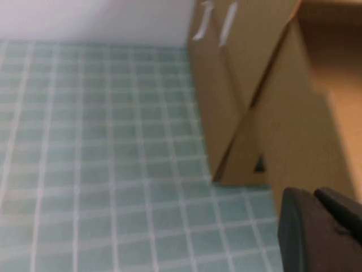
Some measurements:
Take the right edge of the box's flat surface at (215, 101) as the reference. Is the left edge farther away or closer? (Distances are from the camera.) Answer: Farther away.
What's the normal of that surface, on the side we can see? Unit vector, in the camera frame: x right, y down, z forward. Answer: (-0.98, -0.04, -0.20)
